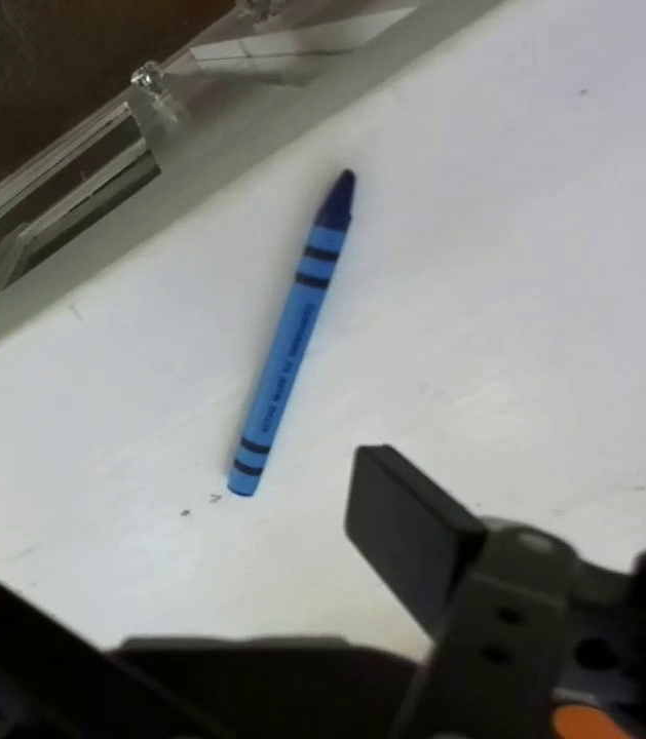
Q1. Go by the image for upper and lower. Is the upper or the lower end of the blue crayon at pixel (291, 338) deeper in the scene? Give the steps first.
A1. Ends: lower (238, 494); upper (349, 170)
Axis, upper to lower (right, down, forward): x=-0.31, y=0.92, z=0.25
Result: lower

